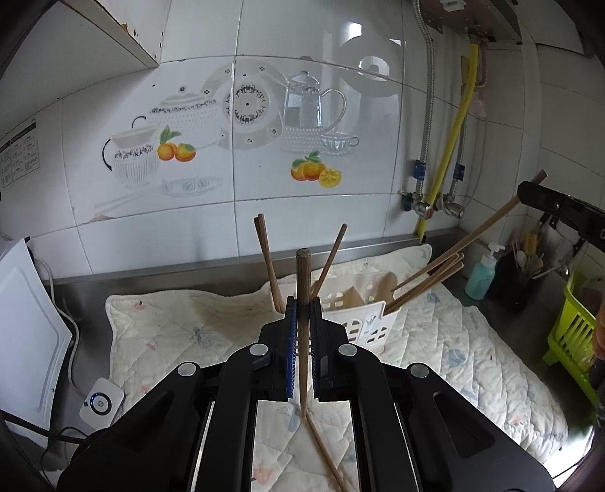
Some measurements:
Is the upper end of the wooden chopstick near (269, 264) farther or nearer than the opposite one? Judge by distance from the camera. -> nearer
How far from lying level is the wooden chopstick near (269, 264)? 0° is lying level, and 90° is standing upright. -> 67°
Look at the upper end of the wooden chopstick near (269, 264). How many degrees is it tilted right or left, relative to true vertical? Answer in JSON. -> {"direction": "left", "degrees": 12}
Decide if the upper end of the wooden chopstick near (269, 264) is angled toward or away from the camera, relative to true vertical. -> away
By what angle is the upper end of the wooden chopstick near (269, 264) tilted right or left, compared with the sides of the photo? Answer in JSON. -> {"direction": "left", "degrees": 13}
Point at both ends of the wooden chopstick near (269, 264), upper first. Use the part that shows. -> (257, 214) and (281, 313)
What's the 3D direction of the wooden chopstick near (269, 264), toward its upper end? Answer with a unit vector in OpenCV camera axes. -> (-0.19, -0.96, -0.18)
